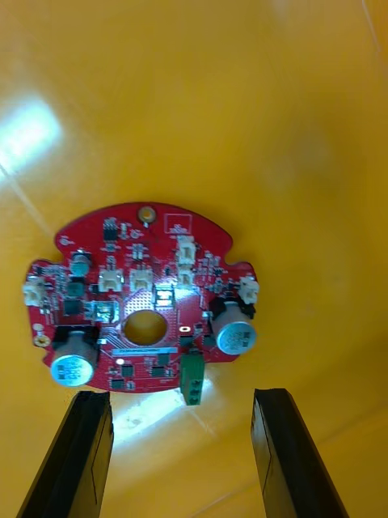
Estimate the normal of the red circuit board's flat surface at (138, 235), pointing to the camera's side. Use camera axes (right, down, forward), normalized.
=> (0.15, 0.42, -0.90)
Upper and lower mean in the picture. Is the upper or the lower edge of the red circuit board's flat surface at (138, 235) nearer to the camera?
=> Upper
